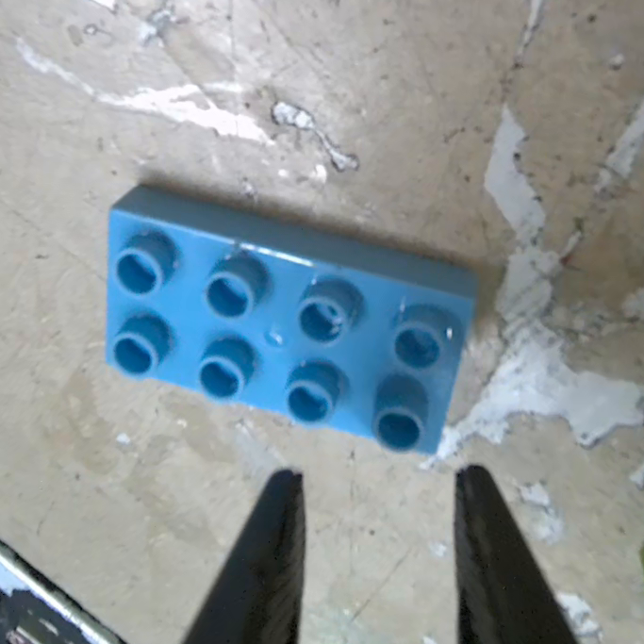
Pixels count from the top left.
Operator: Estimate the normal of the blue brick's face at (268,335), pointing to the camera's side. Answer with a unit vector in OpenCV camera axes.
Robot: x=-0.19, y=0.50, z=-0.85
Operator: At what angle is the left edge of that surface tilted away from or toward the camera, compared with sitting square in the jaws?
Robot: 6 degrees away from the camera
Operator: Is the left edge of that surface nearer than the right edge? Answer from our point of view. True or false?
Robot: False
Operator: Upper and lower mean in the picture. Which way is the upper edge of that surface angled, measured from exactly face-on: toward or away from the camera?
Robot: Toward the camera
